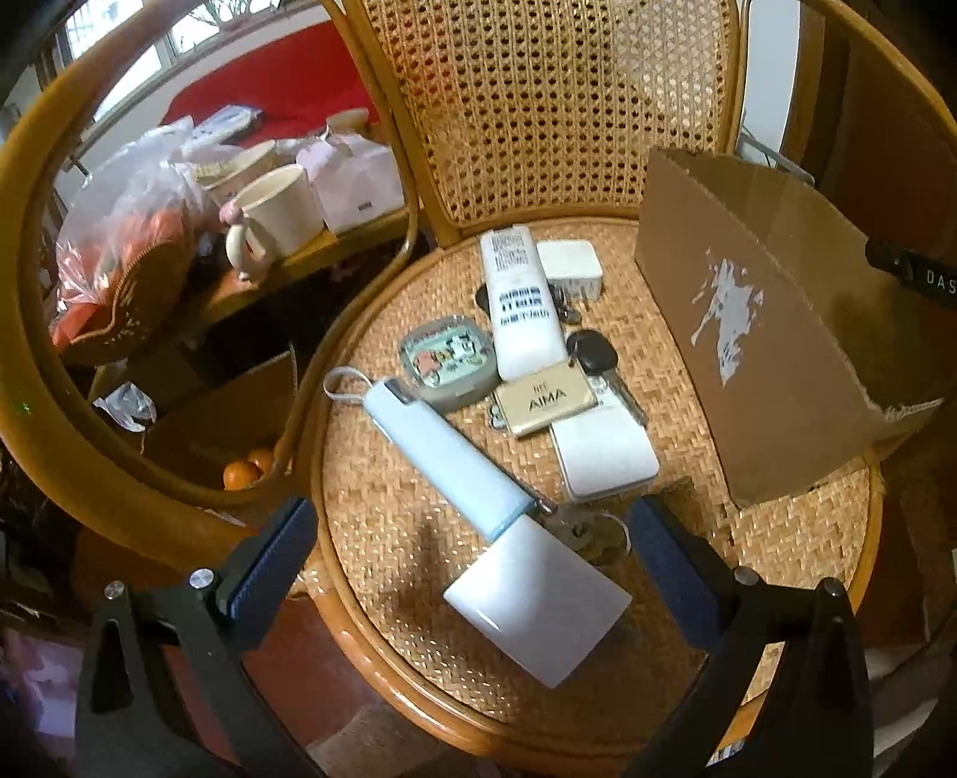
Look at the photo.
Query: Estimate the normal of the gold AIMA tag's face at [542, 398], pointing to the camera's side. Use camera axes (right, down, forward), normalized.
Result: (-0.26, -0.34, -0.91)
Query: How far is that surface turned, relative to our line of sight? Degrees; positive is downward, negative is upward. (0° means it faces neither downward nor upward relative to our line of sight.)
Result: -18
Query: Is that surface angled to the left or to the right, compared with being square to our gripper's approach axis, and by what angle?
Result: 20° to the left.
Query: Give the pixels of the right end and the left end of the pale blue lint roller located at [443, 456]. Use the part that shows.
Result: [517, 524] and [372, 385]
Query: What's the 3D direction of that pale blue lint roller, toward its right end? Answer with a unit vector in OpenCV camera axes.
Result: (0.69, 0.53, -0.49)
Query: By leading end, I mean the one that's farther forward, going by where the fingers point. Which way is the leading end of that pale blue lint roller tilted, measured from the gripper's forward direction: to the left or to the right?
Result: To the left.
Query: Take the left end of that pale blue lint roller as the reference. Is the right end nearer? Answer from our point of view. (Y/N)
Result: Y
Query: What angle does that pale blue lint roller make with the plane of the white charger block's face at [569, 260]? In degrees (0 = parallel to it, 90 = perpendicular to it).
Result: 1°.
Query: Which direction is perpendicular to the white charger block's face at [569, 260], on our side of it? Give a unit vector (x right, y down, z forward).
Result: (-0.12, -0.56, -0.82)
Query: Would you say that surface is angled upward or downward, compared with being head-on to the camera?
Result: Upward.
